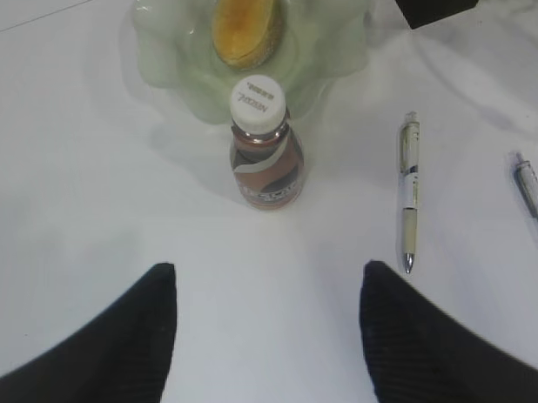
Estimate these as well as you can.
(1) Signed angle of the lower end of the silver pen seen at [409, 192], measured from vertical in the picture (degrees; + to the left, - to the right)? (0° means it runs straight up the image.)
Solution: 0
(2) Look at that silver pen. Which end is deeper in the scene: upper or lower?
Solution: Upper.
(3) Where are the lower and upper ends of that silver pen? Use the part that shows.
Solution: [409, 273] and [410, 112]
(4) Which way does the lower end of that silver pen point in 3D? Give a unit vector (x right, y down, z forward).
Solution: (-0.11, 0.95, -0.28)
